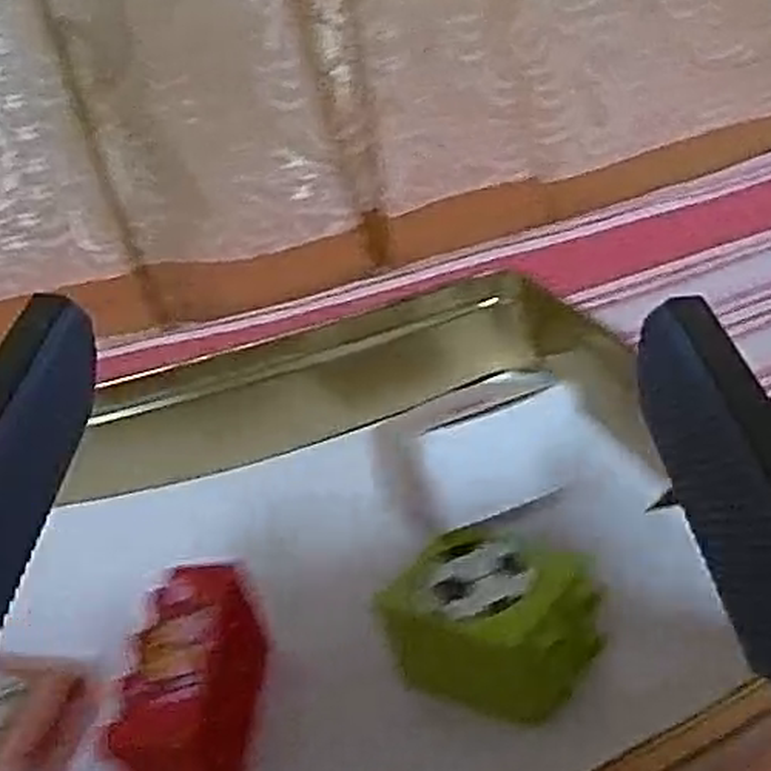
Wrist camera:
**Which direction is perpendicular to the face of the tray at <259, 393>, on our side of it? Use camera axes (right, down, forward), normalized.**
x=0.26, y=0.30, z=-0.92

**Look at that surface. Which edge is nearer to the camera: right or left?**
Left

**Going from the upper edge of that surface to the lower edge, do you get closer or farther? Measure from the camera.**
Farther

